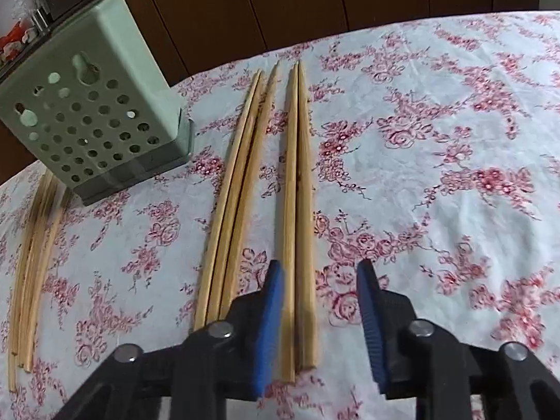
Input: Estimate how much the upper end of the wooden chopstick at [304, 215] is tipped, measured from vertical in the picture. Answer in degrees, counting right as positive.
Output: -1
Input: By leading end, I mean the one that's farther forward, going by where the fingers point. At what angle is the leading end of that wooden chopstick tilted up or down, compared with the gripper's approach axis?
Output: 37° up
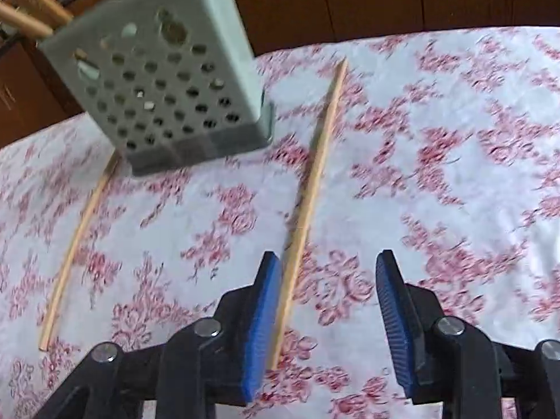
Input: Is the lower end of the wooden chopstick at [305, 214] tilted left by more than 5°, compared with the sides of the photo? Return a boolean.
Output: true
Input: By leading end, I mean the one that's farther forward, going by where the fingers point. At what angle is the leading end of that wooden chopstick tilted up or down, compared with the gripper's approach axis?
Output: 36° up
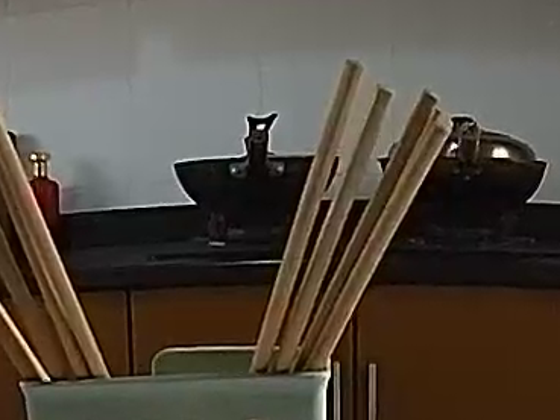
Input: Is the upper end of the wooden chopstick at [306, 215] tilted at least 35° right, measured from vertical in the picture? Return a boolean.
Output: false
